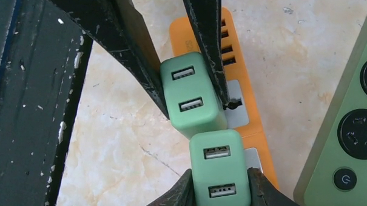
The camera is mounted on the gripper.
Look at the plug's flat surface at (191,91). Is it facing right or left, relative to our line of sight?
Left.
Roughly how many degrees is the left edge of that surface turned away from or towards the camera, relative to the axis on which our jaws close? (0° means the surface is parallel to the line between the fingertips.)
Away from the camera by 5°.
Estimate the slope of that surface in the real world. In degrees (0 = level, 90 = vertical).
7°.
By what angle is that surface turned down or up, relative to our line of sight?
Up by 22°.
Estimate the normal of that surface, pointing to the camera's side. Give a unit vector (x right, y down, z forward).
[-0.24, -0.32, -0.91]
